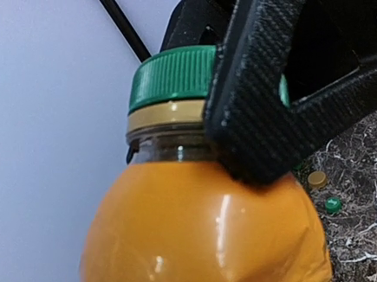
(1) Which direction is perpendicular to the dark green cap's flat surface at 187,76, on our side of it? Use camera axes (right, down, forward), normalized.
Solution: x=-0.04, y=-0.25, z=-0.97
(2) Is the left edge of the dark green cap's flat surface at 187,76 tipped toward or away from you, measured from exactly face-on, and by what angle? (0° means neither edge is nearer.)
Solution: away by 3 degrees
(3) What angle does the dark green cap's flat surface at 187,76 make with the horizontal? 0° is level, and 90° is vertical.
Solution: 53 degrees
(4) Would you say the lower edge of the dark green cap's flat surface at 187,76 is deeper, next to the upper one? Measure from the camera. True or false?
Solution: false
